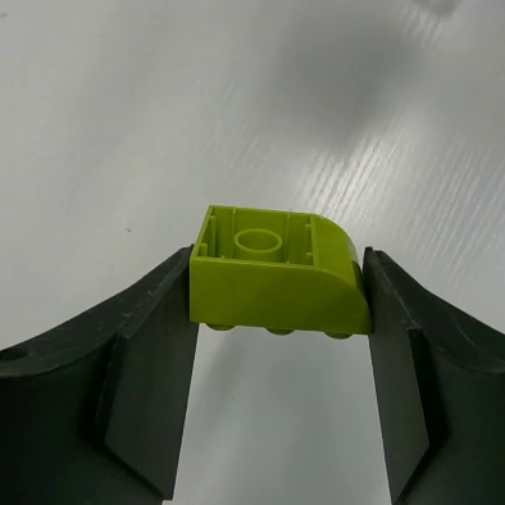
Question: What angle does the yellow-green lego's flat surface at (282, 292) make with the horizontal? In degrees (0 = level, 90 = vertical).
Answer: 30°

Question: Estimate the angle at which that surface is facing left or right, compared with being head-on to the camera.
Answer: 1° left

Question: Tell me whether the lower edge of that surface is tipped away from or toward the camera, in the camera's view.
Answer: away

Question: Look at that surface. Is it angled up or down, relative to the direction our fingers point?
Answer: up

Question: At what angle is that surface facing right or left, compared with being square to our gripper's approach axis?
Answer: 1° right

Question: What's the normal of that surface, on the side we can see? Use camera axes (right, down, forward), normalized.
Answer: x=-0.08, y=0.50, z=-0.86

